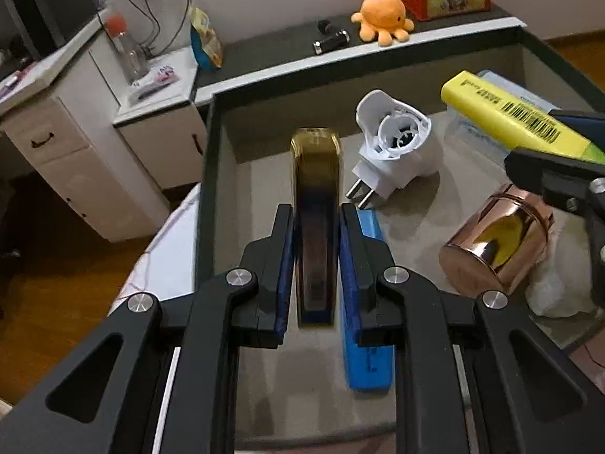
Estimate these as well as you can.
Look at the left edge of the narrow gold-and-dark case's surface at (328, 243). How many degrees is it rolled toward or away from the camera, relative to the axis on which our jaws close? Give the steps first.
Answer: Normal (right, down, forward): (0.01, 0.47, -0.88)
Line between the fingertips: (1.00, 0.01, -0.02)
Result: Toward the camera by 1 degree.
